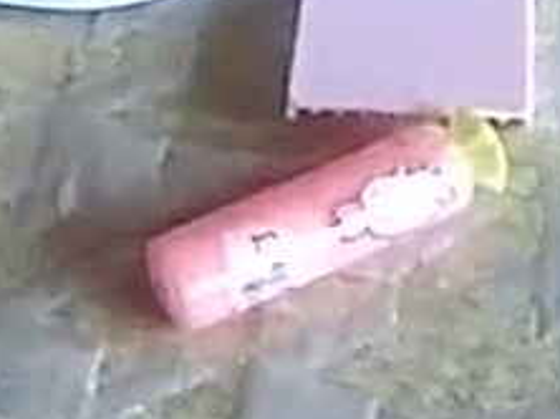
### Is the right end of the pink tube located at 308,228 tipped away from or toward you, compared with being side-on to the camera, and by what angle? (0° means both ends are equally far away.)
away from me by 18°

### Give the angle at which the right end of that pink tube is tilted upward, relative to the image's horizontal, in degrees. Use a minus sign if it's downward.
25

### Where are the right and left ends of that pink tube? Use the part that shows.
463,155 and 151,298

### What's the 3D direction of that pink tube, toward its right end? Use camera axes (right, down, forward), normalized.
[0.87, -0.40, 0.30]

